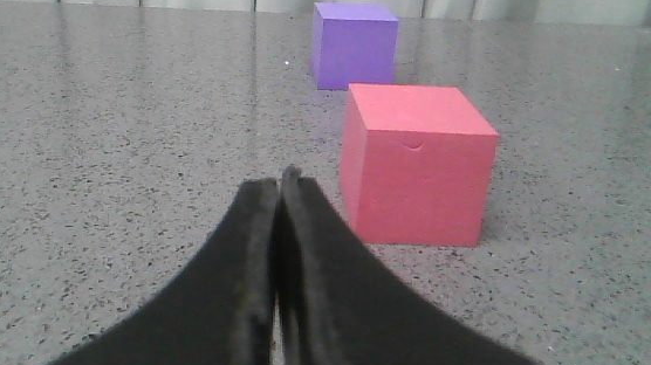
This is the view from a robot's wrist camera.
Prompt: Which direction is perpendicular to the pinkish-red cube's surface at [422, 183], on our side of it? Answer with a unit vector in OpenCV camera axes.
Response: x=0.05, y=0.51, z=-0.86

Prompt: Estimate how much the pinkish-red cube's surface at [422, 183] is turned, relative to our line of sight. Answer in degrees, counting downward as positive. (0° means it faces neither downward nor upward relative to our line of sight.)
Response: 31

